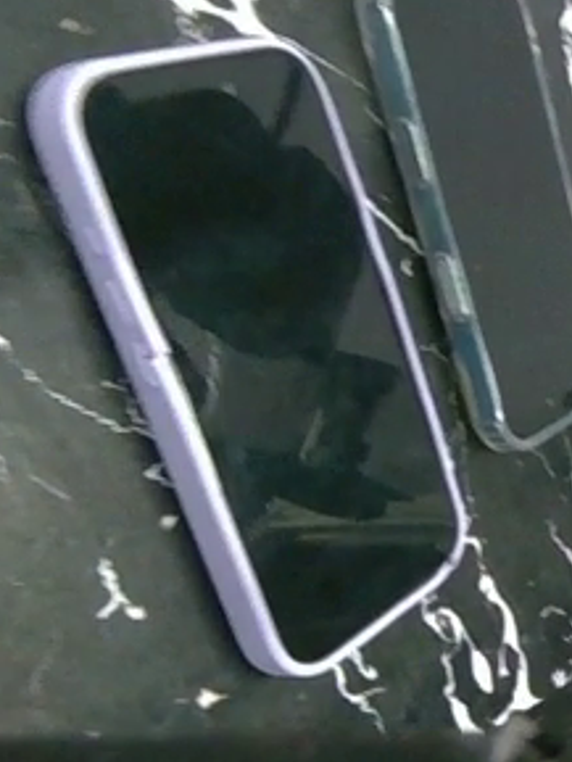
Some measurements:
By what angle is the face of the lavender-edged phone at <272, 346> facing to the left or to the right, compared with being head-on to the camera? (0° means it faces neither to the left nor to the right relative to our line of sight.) To the right by 42 degrees.
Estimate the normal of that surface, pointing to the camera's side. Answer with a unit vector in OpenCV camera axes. [0.68, -0.07, -0.73]
